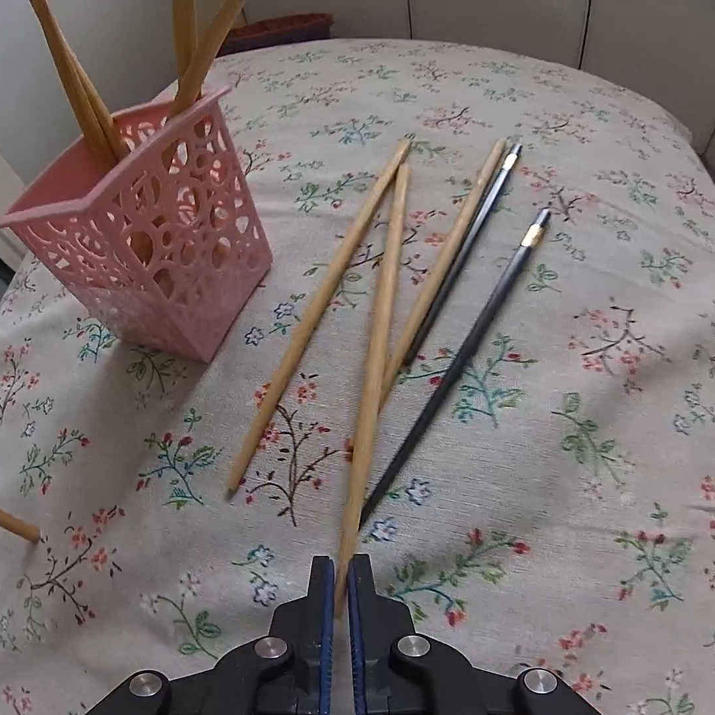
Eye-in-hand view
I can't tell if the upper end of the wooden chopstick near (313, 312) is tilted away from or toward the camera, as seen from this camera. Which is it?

Away from the camera

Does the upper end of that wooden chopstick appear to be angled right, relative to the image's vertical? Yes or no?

Yes

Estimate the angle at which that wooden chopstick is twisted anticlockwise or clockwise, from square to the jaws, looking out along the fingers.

23° clockwise

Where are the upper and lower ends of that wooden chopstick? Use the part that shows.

(409, 140) and (230, 493)

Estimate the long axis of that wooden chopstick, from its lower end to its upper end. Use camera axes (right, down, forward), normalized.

(0.34, -0.83, 0.44)

